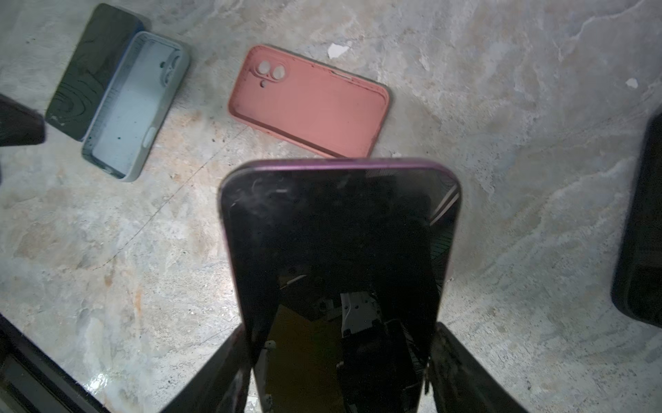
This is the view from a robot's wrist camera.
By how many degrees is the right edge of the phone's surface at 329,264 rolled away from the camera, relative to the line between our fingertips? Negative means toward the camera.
3
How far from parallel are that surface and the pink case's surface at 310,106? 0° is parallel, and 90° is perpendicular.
33 degrees
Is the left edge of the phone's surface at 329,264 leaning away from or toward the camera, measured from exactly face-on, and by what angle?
2 degrees toward
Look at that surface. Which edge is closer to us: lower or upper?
Upper
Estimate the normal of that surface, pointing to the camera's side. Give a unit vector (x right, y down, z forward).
[0.03, 0.41, -0.91]
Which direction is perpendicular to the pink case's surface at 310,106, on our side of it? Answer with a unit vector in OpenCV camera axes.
[-0.19, -0.10, -0.98]
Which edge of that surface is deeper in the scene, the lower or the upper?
Upper
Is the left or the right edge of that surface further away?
Left
